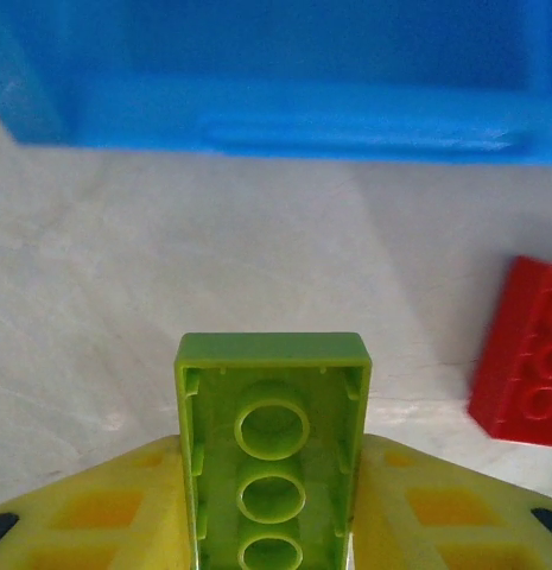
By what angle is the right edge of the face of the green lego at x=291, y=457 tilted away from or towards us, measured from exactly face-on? 4 degrees away.
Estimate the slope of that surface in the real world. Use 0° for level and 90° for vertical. 4 degrees.
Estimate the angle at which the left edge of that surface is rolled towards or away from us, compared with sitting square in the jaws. 1 degree towards.
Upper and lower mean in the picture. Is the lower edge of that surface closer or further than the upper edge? Further.
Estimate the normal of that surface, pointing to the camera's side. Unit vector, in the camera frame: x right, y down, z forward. x=0.04, y=0.30, z=-0.95
